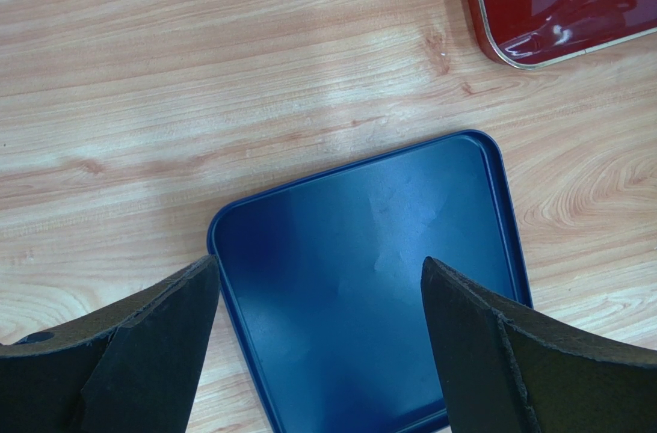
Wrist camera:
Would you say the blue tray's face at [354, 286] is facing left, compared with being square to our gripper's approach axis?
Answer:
No
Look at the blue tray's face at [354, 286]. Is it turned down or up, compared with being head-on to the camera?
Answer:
Down
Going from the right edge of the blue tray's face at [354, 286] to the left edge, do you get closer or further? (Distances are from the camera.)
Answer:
Closer
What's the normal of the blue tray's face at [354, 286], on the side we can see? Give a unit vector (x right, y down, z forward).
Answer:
(0.20, 0.12, -0.97)
